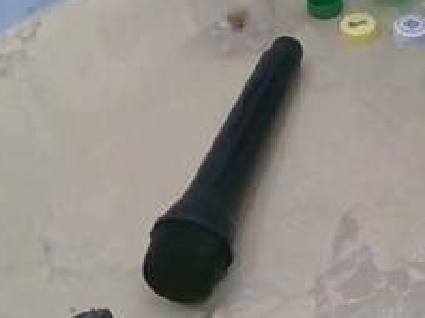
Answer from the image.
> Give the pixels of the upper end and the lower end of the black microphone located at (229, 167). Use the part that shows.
(289, 37) and (168, 298)
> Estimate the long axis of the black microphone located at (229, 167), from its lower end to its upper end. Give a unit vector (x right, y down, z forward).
x=0.31, y=-0.64, z=0.71
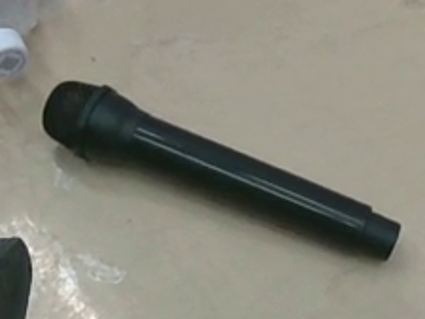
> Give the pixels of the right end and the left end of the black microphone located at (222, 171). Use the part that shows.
(396, 242) and (47, 100)
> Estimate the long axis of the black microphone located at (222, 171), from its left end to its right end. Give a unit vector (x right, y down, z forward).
x=0.92, y=0.37, z=-0.15
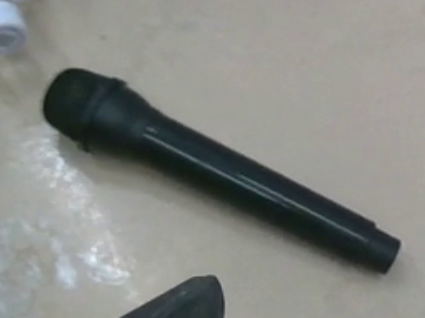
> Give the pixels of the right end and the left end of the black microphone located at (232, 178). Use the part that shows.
(396, 256) and (47, 89)
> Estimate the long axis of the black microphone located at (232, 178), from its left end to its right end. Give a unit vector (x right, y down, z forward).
x=0.89, y=0.44, z=-0.12
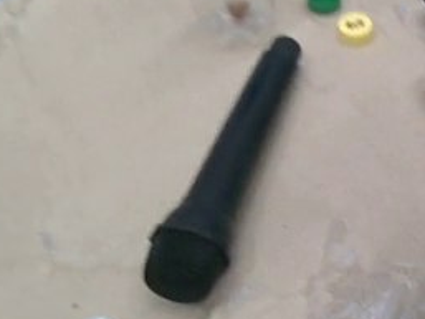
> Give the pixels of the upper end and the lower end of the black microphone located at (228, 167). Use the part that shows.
(288, 36) and (169, 300)
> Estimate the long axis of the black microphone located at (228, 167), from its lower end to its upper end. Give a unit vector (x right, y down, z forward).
x=0.33, y=-0.70, z=0.63
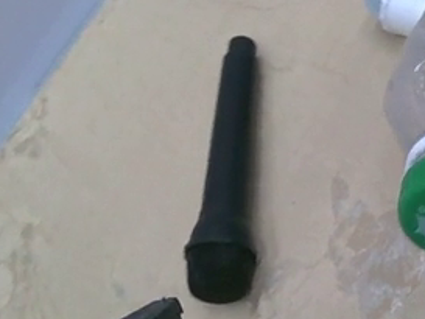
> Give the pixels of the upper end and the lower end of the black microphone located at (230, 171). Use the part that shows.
(242, 36) and (219, 303)
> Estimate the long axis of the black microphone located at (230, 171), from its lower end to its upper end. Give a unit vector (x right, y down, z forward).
x=0.09, y=-0.78, z=0.62
